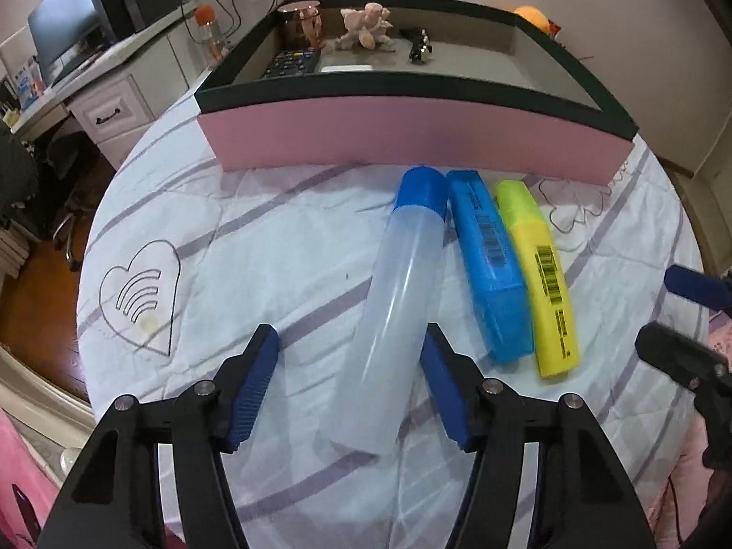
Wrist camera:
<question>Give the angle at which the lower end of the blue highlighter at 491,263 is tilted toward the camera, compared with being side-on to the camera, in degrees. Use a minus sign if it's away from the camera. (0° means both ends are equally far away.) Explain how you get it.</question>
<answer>Ends: lower 514,361; upper 456,168
Axis, upper to lower (right, down, forward): [0.08, 0.89, -0.45]
Result: 27</answer>
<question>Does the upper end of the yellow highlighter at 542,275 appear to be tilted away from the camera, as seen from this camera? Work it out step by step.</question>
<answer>Ends: upper 507,177; lower 562,376
Axis, lower to upper (right, down, forward): [-0.05, -0.91, 0.40]
Result: yes</answer>
